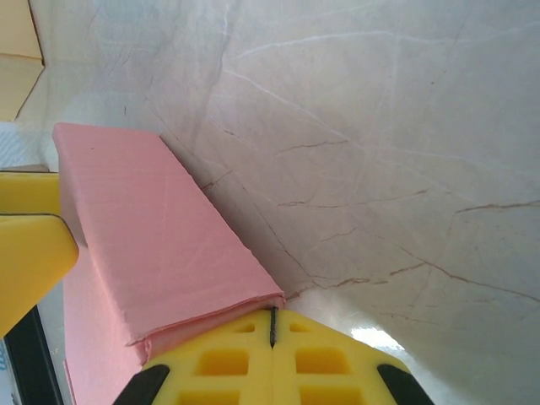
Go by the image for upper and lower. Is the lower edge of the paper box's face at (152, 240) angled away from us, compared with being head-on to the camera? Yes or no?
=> No
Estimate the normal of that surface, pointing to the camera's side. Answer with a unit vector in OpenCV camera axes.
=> [0.27, -0.82, -0.51]
